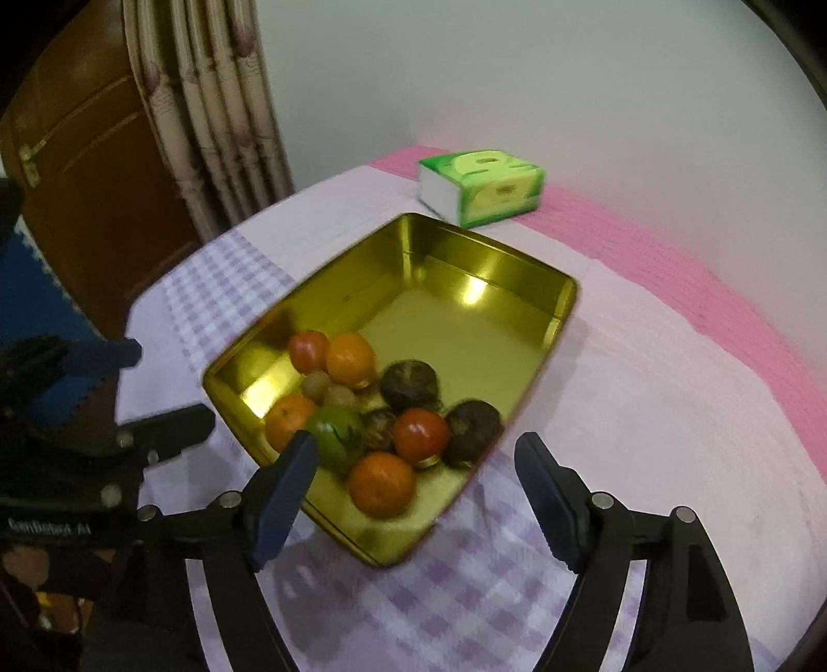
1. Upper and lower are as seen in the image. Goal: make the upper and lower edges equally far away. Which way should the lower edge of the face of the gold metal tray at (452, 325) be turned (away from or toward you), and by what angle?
Turn it away from me by 40°
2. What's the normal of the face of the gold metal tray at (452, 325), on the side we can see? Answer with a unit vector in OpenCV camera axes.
(-0.04, -0.61, -0.79)
